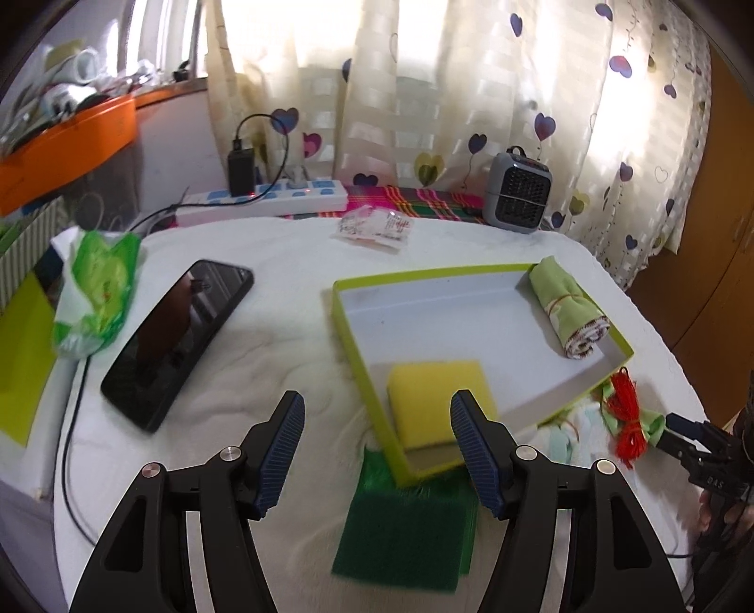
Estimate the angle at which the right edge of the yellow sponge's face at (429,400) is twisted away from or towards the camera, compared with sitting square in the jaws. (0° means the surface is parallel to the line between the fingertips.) away from the camera by 7 deg
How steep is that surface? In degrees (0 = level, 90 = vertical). 2 deg
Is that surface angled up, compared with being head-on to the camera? yes
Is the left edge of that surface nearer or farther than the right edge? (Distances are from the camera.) nearer
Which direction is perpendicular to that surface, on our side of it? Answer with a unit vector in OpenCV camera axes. [0.13, -0.68, -0.72]
